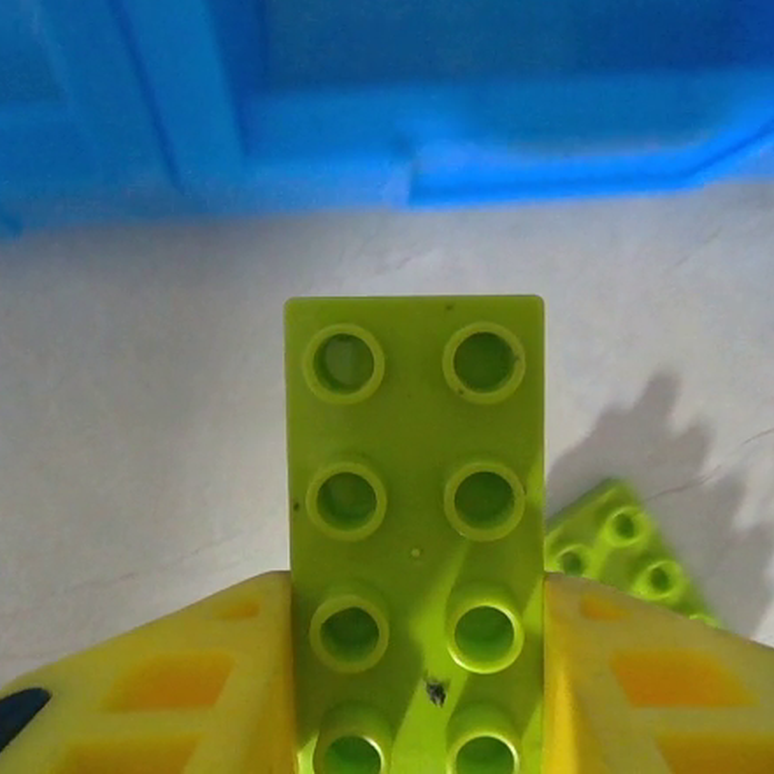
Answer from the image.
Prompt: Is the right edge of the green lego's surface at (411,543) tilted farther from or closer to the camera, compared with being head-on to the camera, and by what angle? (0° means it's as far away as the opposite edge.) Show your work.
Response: Normal (right, down, forward): [-0.08, 0.06, -0.99]
Result: 3 deg closer

